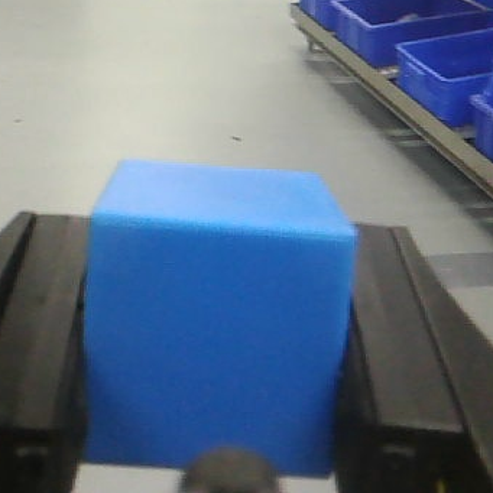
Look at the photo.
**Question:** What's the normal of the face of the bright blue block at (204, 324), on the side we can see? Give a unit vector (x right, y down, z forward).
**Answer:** (0.02, 0.50, -0.87)

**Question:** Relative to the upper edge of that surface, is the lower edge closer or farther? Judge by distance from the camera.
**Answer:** Farther.

